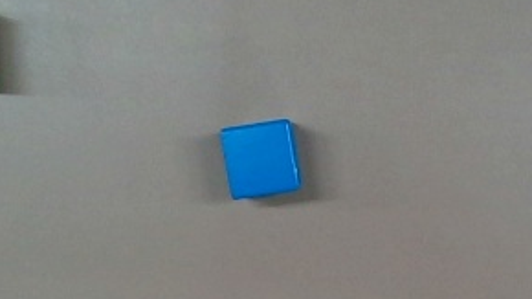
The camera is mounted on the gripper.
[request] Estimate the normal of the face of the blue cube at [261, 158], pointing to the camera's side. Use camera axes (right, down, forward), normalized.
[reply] (-0.13, -0.01, -0.99)
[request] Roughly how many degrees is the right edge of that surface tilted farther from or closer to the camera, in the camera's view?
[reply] Closer by 8 deg
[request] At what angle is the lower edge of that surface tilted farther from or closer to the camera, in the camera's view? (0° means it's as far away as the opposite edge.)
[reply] 0 deg
